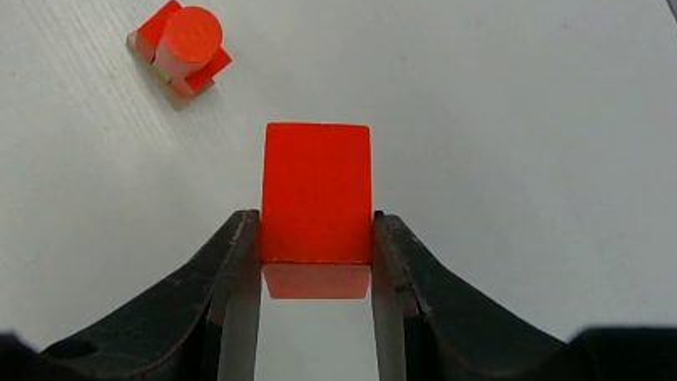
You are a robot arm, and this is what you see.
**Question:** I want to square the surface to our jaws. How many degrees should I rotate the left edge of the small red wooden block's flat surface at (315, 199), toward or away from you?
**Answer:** Turn it 5° away from me.

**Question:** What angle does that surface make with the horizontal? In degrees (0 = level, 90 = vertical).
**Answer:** 24°.

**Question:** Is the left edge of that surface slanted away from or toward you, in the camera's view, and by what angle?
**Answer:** 4° toward.

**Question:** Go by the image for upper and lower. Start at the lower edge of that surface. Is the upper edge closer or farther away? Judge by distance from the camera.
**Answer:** Farther away.

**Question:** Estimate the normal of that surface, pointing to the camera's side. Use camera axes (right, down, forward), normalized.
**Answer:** (0.09, -0.28, -0.95)

